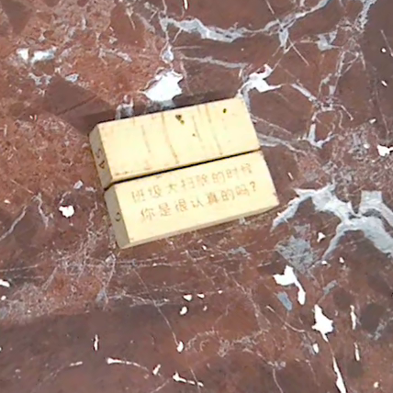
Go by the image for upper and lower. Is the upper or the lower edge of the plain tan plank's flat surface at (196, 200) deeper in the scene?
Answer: the upper edge
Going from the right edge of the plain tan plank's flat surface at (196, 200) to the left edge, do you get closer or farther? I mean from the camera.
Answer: closer
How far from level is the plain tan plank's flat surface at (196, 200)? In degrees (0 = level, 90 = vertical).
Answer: 1°
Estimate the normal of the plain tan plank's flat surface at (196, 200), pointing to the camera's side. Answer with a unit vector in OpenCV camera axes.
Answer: (0.44, -0.28, -0.86)
